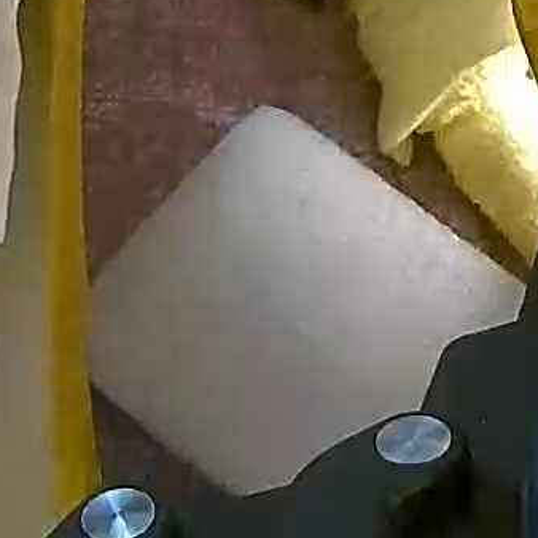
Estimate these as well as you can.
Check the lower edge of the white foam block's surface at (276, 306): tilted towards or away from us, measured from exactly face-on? towards
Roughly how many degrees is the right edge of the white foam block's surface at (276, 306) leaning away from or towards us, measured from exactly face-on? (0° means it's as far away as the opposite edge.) away by 9 deg
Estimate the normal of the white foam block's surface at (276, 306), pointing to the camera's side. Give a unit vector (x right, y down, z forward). x=0.14, y=-0.34, z=-0.93
